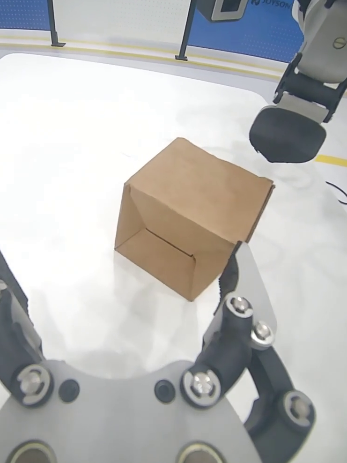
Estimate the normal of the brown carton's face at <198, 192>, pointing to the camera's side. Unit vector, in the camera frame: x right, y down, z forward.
[0.23, -0.59, -0.77]
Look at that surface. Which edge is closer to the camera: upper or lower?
the lower edge
